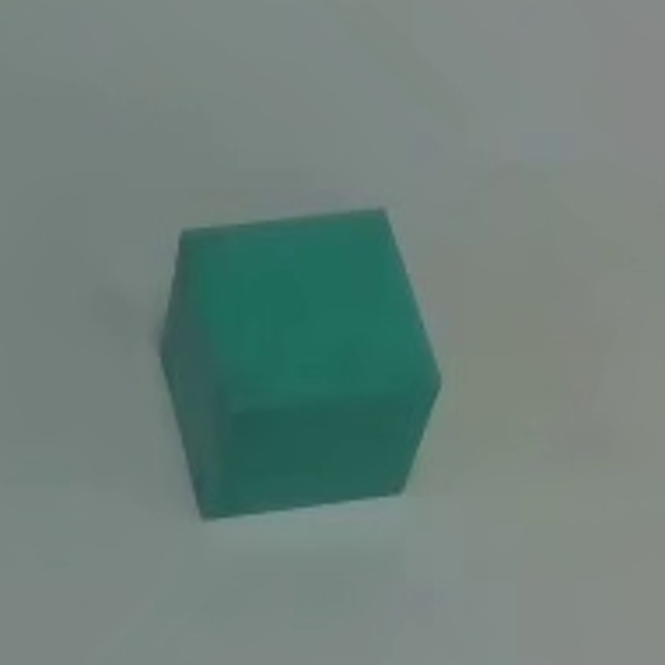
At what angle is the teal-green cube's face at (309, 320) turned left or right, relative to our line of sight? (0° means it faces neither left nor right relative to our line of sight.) 7° right
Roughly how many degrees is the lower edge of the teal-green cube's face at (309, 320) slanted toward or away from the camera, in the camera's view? 34° toward
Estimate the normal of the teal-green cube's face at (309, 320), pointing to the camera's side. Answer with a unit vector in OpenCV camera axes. (0.11, -0.55, -0.83)
